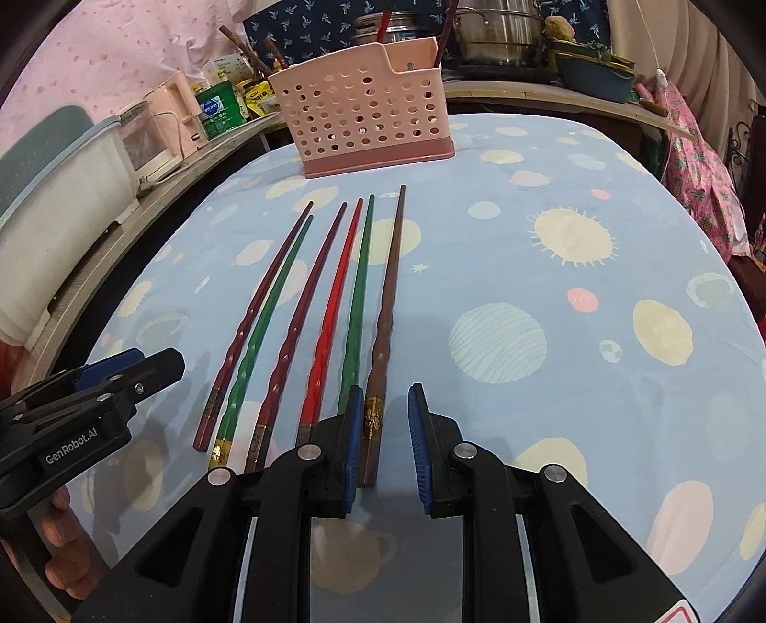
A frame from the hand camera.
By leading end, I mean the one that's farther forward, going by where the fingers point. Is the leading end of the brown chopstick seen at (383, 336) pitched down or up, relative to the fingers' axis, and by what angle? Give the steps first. Ends: upper (403, 185); lower (363, 488)
Axis, lower to upper (right, down, forward): (0.11, -0.77, 0.63)
Fingers: (0.00, -0.22, 0.98)
Result: Up by 38°.
